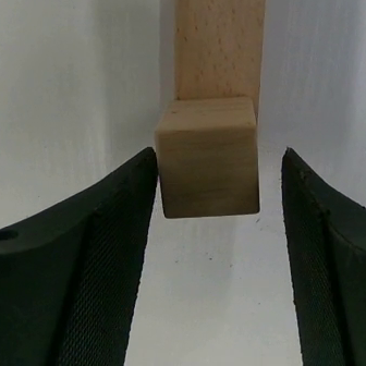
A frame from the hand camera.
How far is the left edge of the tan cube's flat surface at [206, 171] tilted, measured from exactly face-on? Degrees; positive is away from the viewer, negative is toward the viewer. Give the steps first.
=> Normal (right, down, forward): x=-0.09, y=0.42, z=-0.90
Result: 3
